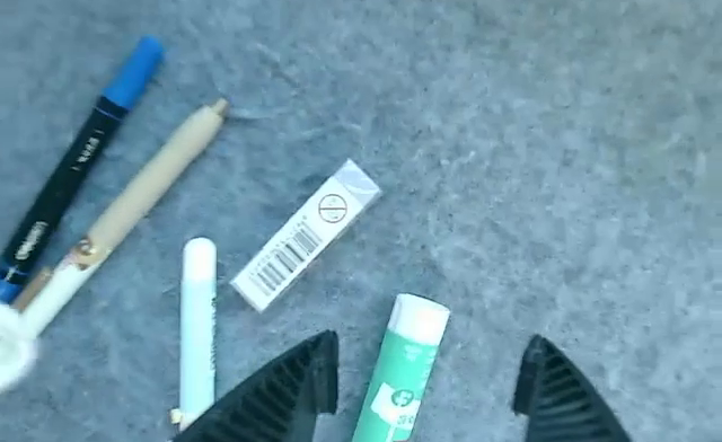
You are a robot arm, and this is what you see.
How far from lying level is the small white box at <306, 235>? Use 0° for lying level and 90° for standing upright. 0 deg
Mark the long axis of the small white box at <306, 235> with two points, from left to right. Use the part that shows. <243, 298> and <367, 174>
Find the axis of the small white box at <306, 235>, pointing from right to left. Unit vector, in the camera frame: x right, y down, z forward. x=-0.71, y=0.71, z=0.01
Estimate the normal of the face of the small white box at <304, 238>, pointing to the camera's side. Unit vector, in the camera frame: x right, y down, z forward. x=-0.06, y=-0.04, z=-1.00
